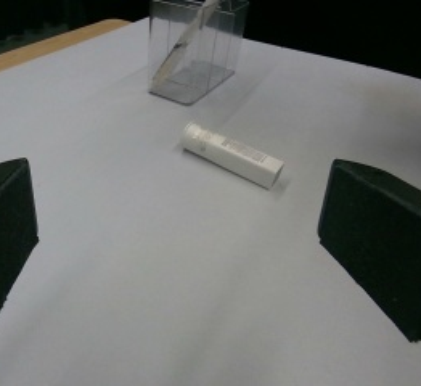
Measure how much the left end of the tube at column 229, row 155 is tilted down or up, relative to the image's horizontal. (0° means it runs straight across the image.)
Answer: 24° up
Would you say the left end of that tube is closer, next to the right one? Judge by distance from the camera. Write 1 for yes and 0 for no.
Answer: 0
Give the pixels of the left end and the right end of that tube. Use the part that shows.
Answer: column 182, row 133 and column 278, row 177
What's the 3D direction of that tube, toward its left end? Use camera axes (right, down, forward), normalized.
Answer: x=-0.85, y=-0.44, z=0.28
